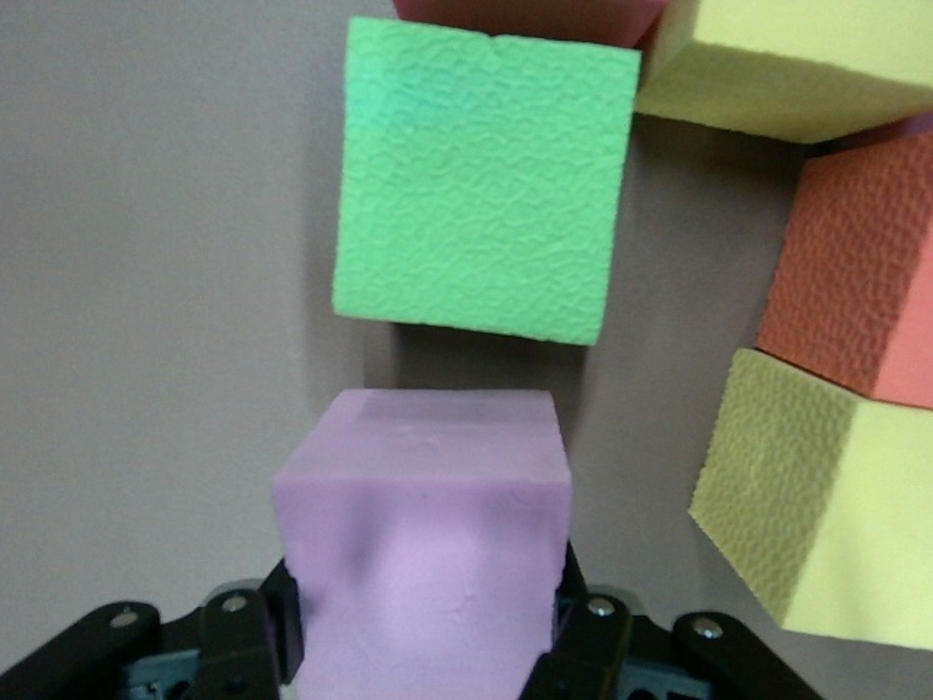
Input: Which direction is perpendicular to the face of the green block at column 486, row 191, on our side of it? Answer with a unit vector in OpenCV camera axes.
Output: [-0.04, 0.19, -0.98]
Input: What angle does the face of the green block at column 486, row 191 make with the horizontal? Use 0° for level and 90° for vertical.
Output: 1°.
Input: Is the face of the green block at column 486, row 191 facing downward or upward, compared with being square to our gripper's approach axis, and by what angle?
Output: Downward by 6°.
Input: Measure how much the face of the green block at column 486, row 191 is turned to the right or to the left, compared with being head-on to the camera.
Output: 0°.
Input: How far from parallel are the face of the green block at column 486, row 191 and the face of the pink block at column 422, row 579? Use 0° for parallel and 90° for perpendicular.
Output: 4°.
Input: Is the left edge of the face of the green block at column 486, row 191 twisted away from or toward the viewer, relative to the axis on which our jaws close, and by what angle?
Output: Away from the viewer by 2°.
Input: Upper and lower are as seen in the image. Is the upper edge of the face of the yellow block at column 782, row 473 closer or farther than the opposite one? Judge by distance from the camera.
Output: Farther.
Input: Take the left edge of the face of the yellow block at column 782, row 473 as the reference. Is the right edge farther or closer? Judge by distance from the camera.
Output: Closer.
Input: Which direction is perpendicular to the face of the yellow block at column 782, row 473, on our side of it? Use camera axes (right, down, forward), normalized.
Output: [-0.99, -0.16, -0.04]
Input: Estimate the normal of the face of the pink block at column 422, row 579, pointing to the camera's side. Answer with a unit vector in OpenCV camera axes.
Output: [-0.04, 0.25, -0.97]
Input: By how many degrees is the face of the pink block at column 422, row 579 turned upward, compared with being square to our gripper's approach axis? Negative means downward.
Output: -10
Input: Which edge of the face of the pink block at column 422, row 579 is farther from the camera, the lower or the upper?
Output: The lower edge.
